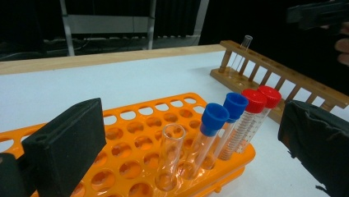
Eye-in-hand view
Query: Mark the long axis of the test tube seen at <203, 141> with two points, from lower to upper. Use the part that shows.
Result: <185, 179> and <219, 104>
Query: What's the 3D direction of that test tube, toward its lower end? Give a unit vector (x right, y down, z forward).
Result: [-0.19, 0.77, 0.61]
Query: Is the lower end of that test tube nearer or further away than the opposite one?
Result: Further away
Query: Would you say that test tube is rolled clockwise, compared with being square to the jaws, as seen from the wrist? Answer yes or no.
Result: Yes
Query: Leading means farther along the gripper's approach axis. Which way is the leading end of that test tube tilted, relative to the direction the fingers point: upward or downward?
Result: Down
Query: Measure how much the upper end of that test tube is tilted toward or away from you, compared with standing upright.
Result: Toward by 2°
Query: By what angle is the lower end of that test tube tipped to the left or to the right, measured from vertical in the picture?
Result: Left by 25°
